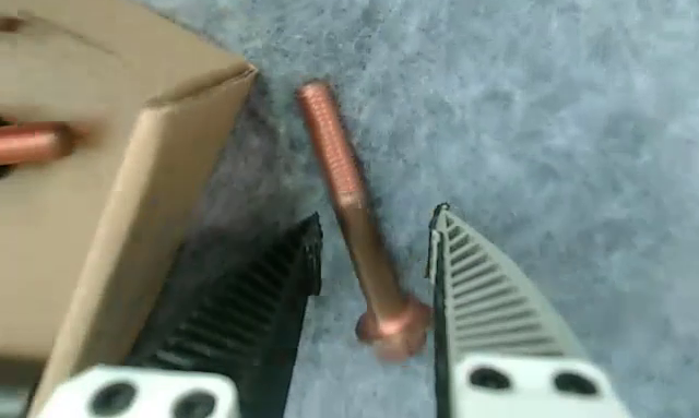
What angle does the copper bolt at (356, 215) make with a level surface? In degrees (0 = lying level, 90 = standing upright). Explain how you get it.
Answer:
Ends: upper (311, 81); lower (405, 359)
Axis, lower to upper (right, down, forward): (-0.32, -0.92, -0.21)
Up: (-0.09, 0.31, -0.95)
Result: 3°
